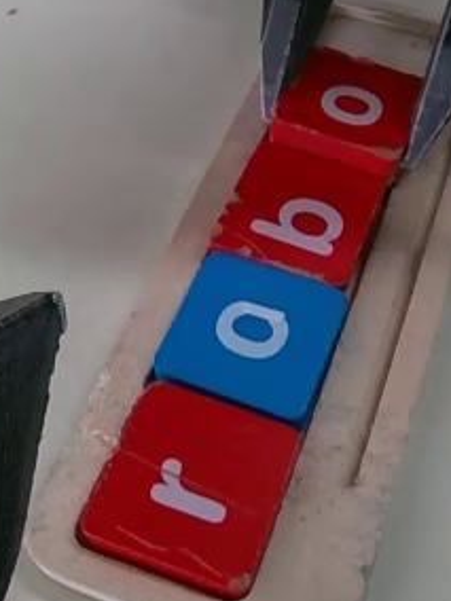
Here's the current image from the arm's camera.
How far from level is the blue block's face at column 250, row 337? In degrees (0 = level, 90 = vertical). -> 1°
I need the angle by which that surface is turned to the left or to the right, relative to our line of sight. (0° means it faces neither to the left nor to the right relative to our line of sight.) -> 1° to the left
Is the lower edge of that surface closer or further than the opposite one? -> closer
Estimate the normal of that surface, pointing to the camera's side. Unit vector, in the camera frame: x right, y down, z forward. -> (-0.04, -0.55, -0.83)
